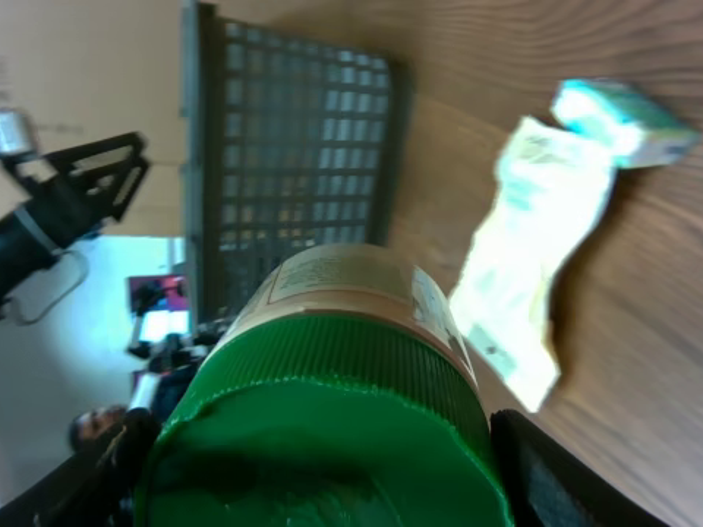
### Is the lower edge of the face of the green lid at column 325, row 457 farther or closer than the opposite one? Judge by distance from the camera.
Farther

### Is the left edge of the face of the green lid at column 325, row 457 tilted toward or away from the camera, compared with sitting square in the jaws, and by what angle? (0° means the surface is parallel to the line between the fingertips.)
4° away from the camera

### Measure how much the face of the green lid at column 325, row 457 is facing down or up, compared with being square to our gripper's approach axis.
9° up

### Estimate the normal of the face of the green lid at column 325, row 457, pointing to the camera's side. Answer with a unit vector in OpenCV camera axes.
(-0.04, 0.28, -0.96)

